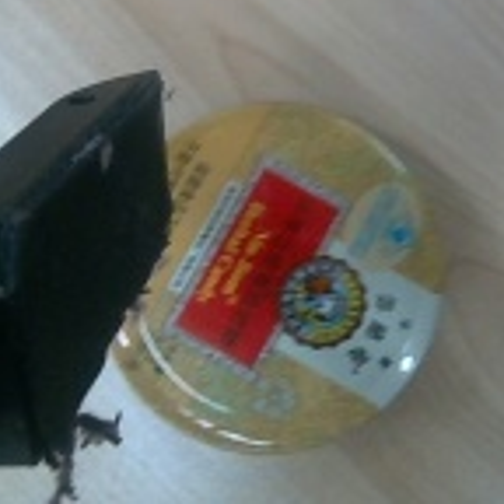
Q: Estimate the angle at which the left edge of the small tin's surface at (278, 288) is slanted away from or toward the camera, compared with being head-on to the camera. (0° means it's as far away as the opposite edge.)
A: 4 deg away from the camera
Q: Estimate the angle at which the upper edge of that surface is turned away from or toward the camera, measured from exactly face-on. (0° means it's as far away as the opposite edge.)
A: 4 deg toward the camera
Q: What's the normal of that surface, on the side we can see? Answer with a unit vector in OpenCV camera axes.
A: [-0.10, 0.03, -0.99]
